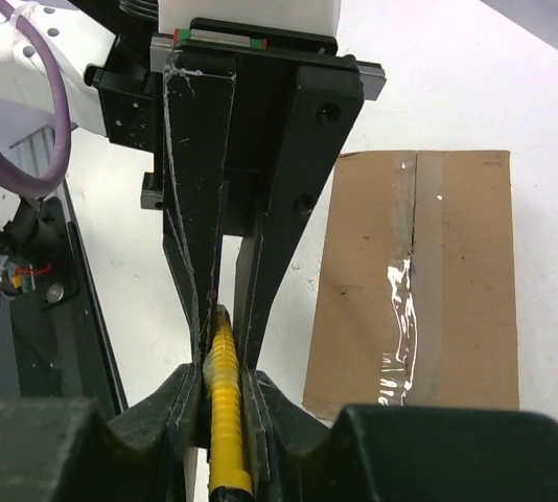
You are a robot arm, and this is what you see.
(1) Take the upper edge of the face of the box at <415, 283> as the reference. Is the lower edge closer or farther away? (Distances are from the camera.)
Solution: closer
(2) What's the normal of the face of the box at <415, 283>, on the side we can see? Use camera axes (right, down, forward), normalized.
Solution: [-0.21, -0.42, -0.88]
